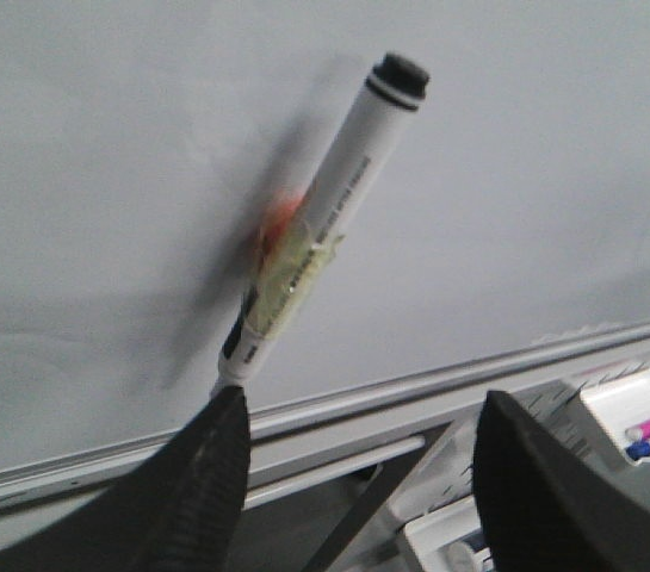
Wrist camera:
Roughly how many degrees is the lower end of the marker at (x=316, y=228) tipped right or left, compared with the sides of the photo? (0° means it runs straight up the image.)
30 degrees left.
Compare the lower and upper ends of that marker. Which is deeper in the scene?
The lower end.
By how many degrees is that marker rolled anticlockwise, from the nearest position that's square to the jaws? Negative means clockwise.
-26
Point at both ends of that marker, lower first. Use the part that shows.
(x=221, y=394) and (x=410, y=61)
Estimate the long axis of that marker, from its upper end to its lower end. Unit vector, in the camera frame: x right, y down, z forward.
[-0.44, 0.73, 0.53]
